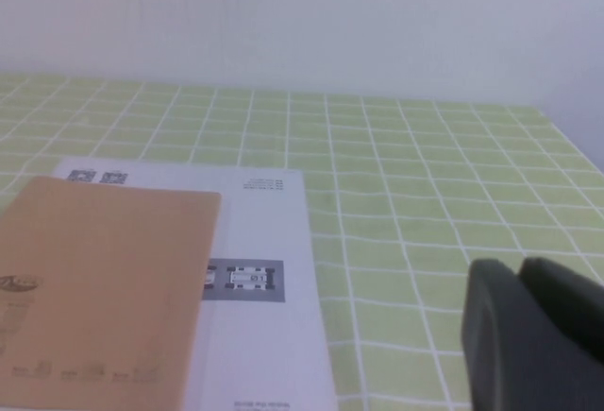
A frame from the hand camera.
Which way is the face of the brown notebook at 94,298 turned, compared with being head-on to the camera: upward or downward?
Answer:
upward
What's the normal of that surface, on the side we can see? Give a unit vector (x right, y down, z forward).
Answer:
(0.11, -0.86, -0.49)
